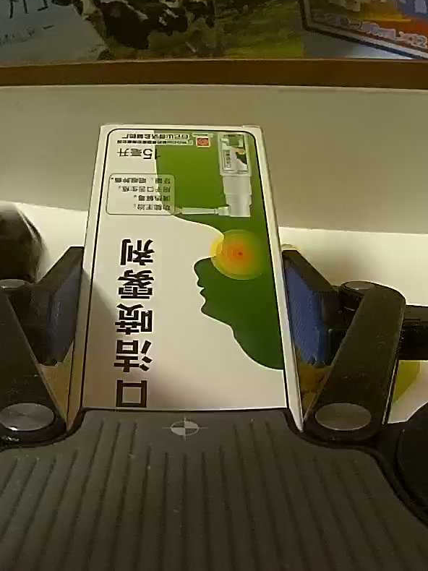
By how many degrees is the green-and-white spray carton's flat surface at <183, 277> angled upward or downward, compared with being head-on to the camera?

21° up

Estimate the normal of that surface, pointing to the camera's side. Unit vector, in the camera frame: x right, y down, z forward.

x=0.01, y=-0.35, z=-0.94

